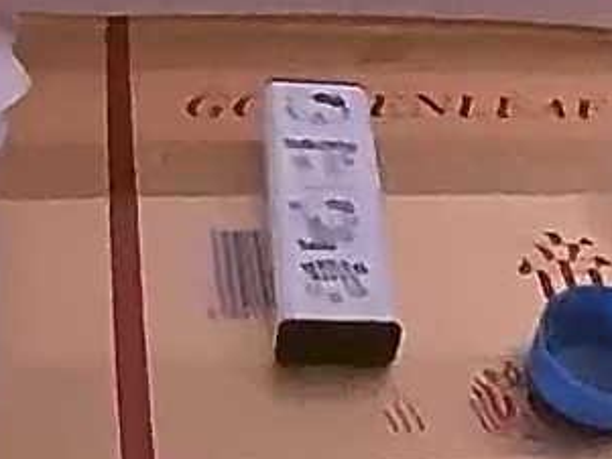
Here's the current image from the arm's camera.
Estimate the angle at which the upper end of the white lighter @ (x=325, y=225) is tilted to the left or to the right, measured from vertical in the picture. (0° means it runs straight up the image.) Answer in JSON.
{"direction": "left", "degrees": 5}

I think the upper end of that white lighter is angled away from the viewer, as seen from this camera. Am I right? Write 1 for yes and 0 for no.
1

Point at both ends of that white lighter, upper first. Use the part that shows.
(x=314, y=75) and (x=339, y=374)

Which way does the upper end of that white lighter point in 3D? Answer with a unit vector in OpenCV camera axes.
[-0.05, -0.71, 0.71]

